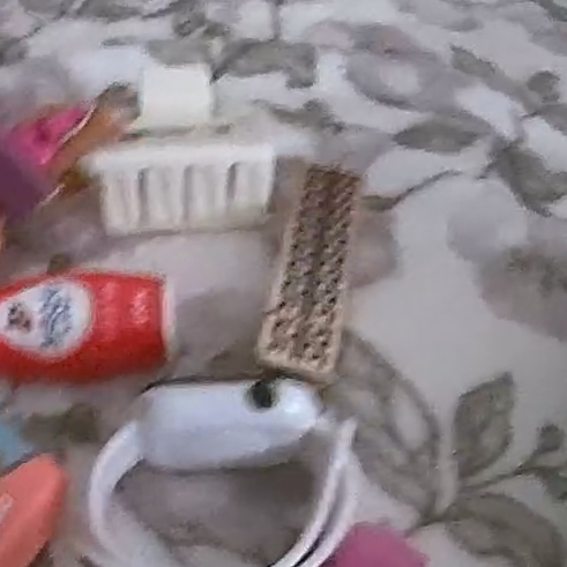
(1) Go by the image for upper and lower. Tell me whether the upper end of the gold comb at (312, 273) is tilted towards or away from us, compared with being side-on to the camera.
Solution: Away
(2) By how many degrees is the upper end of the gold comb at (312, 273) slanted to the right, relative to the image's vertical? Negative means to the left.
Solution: 9
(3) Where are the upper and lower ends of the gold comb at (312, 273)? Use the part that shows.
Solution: (327, 166) and (292, 381)
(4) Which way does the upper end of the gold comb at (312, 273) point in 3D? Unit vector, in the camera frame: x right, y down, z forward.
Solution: [0.16, -0.72, 0.67]
